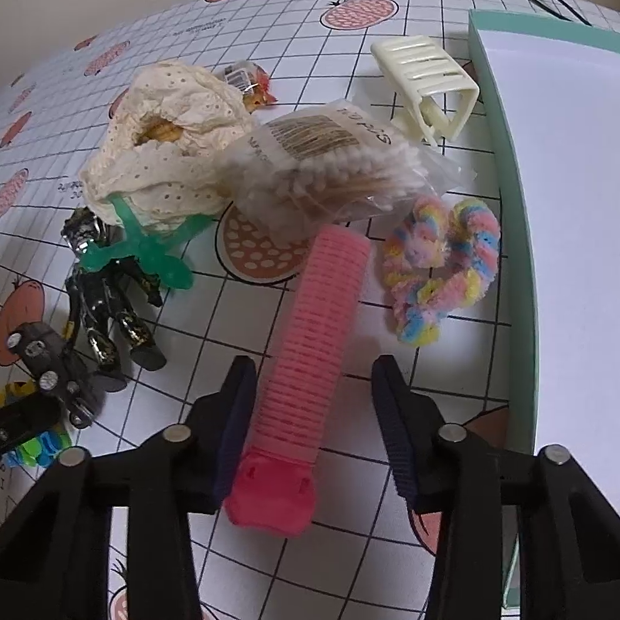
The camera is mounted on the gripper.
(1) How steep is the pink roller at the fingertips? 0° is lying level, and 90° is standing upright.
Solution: 2 deg.
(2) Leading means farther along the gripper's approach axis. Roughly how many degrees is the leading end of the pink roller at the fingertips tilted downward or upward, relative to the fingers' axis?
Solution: Upward by 52 deg.
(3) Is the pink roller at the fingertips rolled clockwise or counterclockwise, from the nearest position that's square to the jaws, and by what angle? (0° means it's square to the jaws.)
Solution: Clockwise by 19 deg.
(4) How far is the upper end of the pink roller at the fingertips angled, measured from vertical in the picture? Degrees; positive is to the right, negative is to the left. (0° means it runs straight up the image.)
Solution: 16
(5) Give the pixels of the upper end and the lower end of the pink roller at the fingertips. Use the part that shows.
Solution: 346,227 and 259,531
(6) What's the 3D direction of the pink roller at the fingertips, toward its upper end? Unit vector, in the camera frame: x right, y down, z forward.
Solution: [0.27, -0.92, 0.28]
